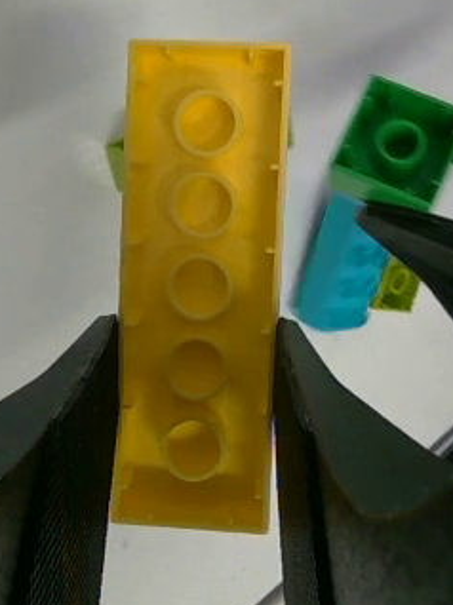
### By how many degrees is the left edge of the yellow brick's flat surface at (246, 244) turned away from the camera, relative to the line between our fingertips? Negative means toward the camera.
4

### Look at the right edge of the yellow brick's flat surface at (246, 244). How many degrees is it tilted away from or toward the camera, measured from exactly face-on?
3° toward

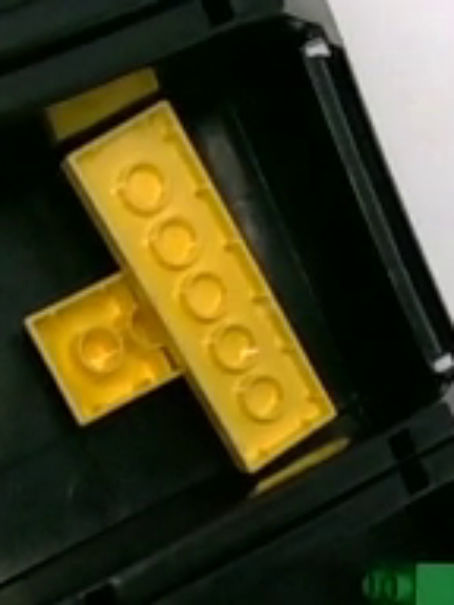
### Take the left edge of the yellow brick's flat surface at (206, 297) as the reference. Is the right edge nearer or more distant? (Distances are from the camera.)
more distant

